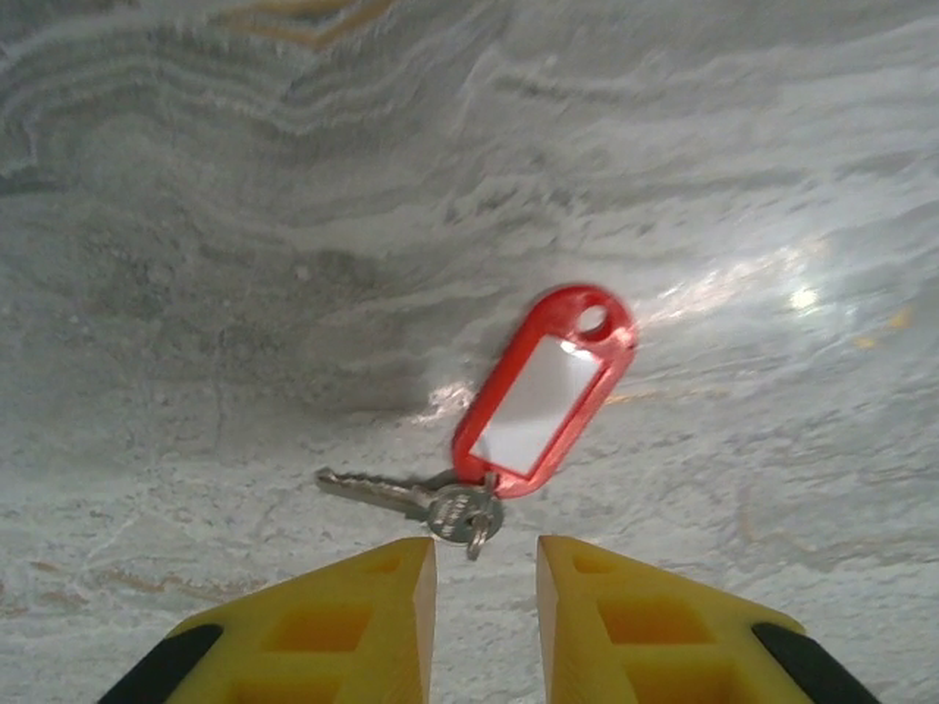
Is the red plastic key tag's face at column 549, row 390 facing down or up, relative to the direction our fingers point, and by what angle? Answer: 0 degrees
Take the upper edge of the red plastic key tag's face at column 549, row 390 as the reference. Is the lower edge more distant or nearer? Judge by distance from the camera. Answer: more distant
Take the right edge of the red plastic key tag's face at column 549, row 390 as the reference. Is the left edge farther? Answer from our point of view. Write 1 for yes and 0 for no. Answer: 0
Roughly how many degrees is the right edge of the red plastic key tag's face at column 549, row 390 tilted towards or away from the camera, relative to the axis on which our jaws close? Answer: 8 degrees away
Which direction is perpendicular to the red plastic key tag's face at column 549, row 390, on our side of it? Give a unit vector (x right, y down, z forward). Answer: [0.11, 0.42, -0.90]
